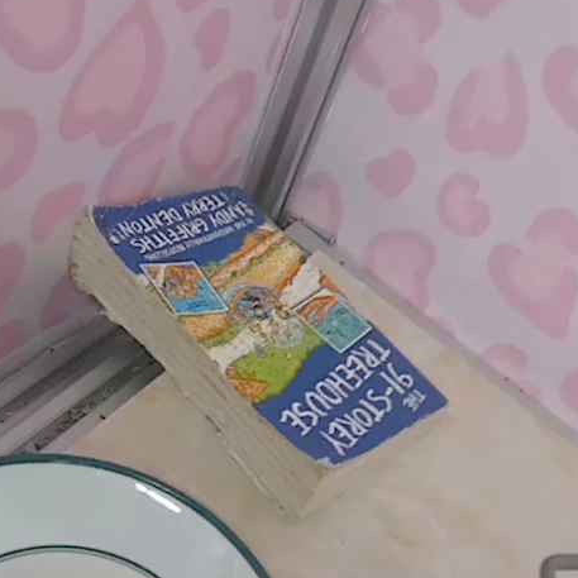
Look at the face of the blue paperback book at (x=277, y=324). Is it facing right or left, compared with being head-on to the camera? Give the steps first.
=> Normal (right, down, forward): [0.39, -0.75, -0.53]
Result: Right.
